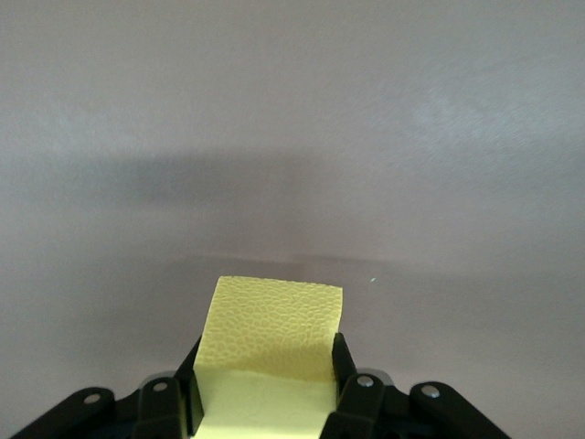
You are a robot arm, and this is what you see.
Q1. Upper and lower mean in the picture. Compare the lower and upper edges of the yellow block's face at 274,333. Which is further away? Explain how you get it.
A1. Normal (right, down, forward): (0.08, -0.88, -0.46)
Result: The upper edge

